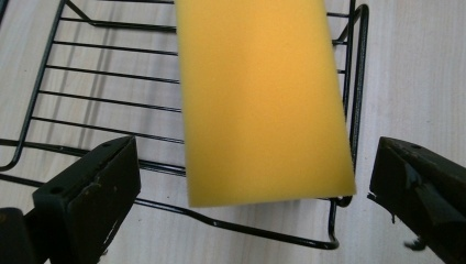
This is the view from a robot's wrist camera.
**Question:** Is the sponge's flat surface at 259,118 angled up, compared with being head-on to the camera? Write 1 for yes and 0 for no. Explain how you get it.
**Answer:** Normal (right, down, forward): [-0.08, -0.15, -0.99]
Result: 1

